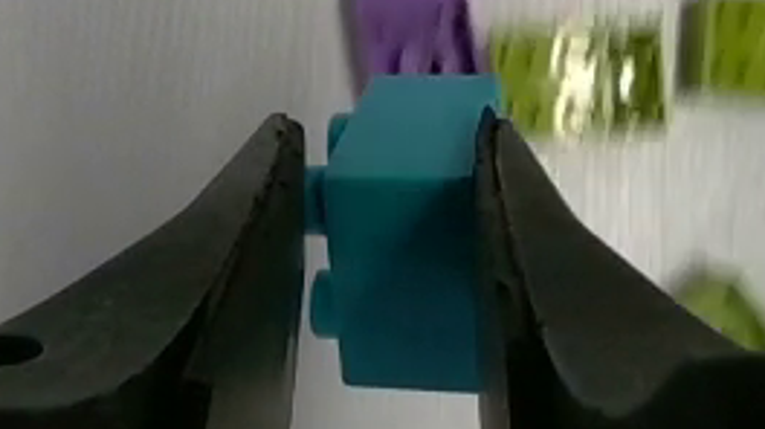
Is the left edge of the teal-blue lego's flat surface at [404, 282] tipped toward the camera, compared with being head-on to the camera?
No.
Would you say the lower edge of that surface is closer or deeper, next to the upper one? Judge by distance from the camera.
Deeper.
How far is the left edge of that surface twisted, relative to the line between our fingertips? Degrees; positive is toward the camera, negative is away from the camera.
-6
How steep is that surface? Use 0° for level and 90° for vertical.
29°.
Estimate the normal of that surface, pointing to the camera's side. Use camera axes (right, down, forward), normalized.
x=-0.16, y=0.52, z=-0.84
